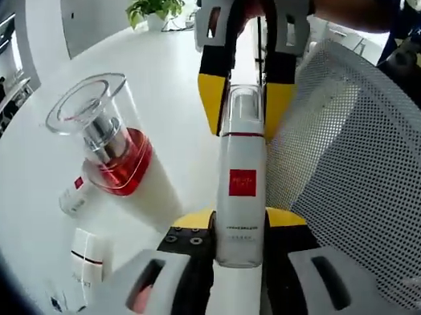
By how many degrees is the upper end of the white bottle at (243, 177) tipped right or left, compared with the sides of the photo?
right by 2°
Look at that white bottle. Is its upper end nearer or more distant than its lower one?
more distant
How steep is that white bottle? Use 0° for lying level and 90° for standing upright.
18°
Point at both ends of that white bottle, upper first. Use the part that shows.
(244, 86) and (239, 267)
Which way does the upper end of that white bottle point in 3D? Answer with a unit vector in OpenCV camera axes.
x=0.09, y=-0.95, z=0.29
